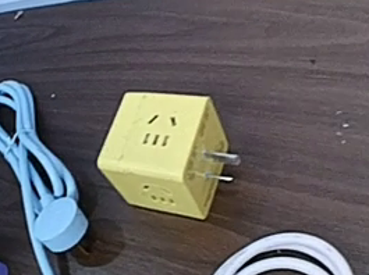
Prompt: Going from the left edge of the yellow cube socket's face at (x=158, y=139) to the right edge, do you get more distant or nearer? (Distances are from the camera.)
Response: Nearer

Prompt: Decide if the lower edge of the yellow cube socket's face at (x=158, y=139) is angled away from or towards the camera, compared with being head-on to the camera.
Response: Towards

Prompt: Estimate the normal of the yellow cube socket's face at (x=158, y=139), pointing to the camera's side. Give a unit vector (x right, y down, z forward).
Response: (-0.28, -0.54, -0.79)

